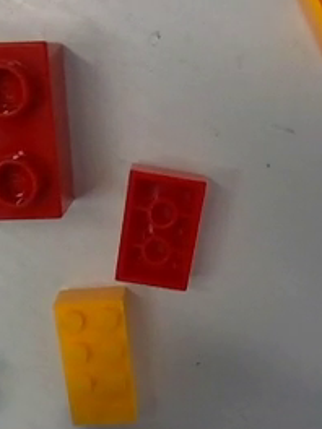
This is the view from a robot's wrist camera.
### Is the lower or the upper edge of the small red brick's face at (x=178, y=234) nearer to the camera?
The upper edge.

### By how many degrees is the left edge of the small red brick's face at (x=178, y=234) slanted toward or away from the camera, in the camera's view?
6° away from the camera.

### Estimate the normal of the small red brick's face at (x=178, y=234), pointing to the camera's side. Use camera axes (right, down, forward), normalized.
x=-0.12, y=0.16, z=-0.98

